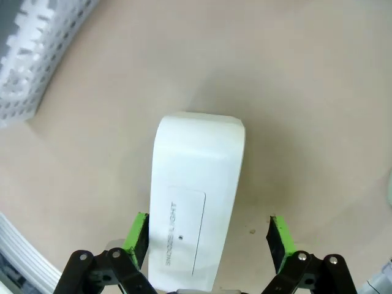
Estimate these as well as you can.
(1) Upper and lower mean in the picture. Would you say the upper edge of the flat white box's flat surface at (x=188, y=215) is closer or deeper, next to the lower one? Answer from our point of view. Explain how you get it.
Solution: Normal (right, down, forward): (-0.12, 0.22, -0.97)
Result: closer
